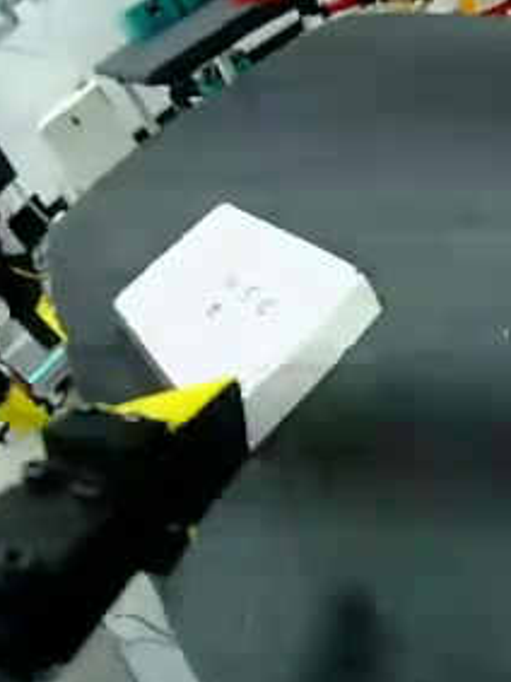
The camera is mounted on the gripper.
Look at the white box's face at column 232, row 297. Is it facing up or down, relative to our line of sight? up
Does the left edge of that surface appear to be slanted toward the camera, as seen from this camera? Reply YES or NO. NO
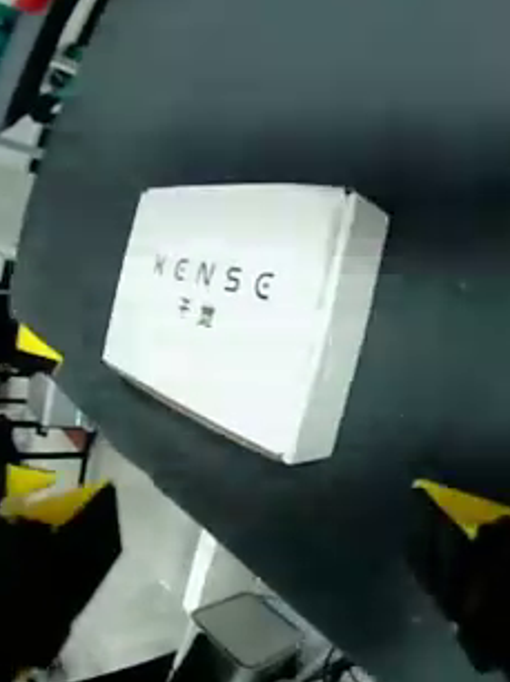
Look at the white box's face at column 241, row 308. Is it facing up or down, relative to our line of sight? up
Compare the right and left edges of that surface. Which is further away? left
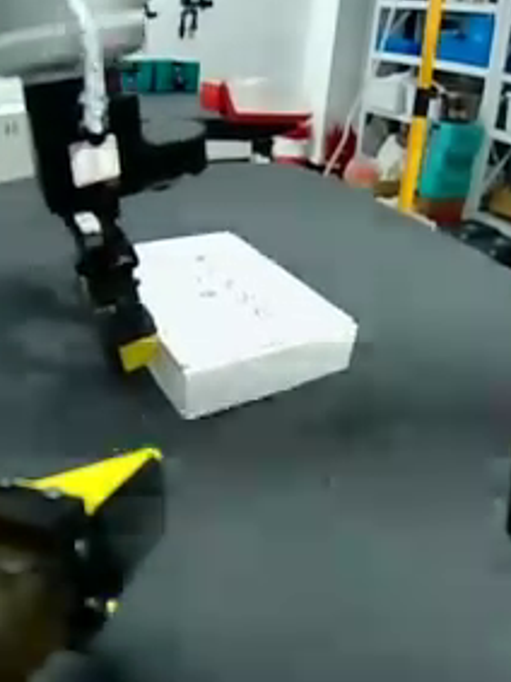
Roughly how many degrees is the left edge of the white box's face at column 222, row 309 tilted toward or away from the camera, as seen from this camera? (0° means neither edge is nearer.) 4° toward
